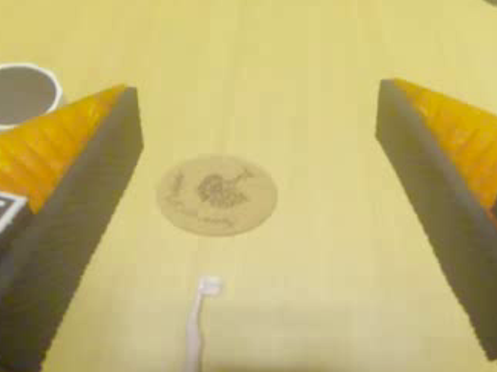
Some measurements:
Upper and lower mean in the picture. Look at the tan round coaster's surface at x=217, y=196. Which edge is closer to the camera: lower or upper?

The lower edge.

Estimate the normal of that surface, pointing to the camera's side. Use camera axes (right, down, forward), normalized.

(0.03, -0.50, -0.86)

